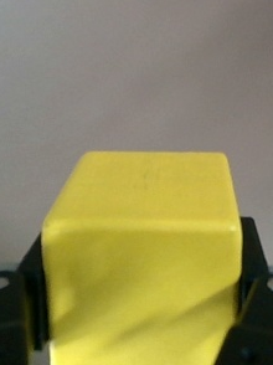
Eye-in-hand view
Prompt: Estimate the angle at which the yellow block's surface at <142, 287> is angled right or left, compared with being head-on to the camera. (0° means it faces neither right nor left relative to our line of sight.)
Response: Left by 7°.

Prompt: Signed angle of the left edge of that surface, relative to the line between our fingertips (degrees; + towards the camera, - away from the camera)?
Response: -2

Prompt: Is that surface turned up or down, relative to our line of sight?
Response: Down.

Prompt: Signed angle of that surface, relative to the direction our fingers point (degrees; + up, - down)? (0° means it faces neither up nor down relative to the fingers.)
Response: -2

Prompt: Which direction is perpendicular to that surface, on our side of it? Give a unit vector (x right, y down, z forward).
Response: (-0.12, 0.37, -0.92)

